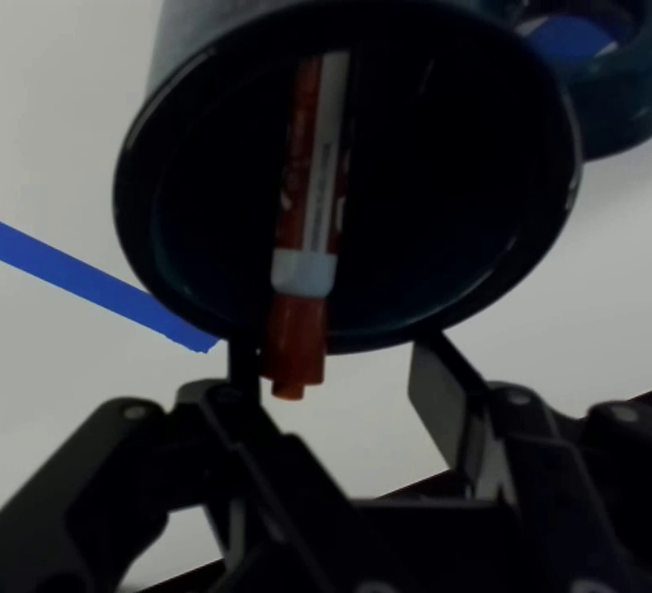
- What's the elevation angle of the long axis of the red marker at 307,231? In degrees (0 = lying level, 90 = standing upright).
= 39 deg
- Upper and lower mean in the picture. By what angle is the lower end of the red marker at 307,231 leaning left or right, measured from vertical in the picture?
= 6 deg left
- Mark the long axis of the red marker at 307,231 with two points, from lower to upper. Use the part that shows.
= 289,399 and 326,50
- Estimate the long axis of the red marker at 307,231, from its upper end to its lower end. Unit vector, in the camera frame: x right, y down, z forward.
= (-0.11, 0.98, 0.17)
